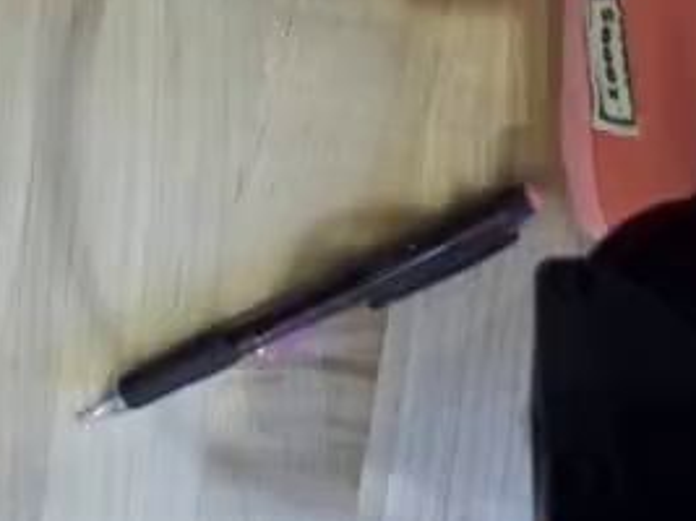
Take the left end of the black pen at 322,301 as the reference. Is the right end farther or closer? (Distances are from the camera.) Closer
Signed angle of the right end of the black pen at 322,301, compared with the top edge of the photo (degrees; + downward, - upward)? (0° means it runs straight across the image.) -24
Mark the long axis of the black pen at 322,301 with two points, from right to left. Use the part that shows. 539,204 and 76,411
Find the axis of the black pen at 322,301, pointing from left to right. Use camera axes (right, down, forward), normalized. (0.89, -0.39, -0.24)
